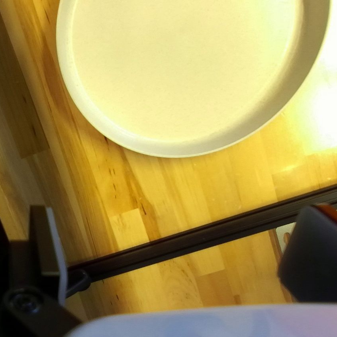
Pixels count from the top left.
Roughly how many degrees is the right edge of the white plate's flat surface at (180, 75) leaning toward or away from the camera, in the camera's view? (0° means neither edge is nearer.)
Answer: 14° away from the camera
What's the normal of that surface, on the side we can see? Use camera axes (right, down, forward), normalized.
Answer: [0.23, 0.14, -0.96]
